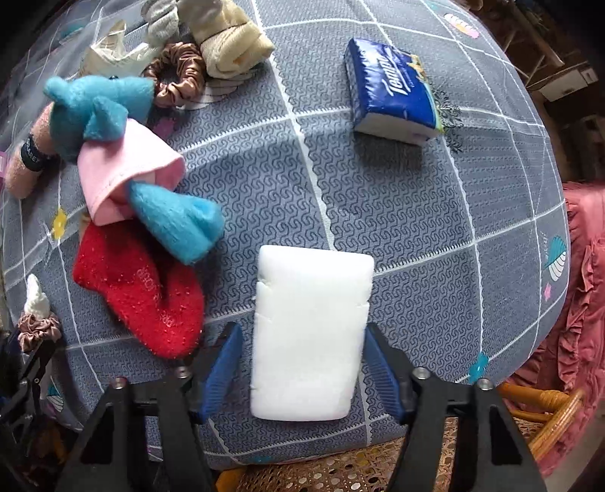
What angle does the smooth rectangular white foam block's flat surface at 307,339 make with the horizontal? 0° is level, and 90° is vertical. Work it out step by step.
Normal (right, down, forward): (0.07, -0.07, -0.99)
Up: (0.06, -0.03, -1.00)
Result: 2 degrees
